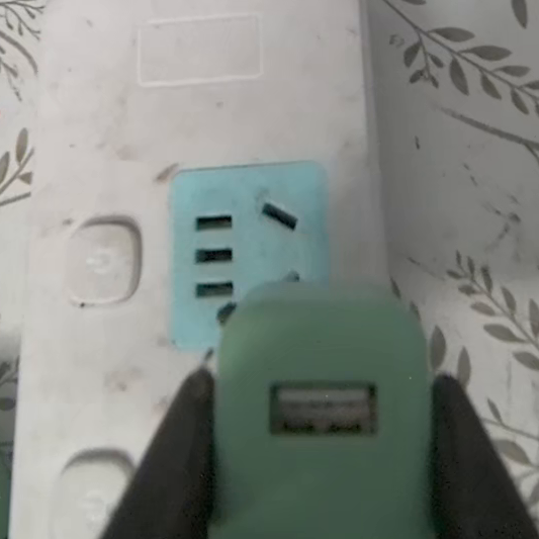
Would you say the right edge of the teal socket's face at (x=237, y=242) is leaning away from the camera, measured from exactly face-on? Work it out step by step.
Normal (right, down, forward): (-0.15, -0.01, -0.99)
Result: nope
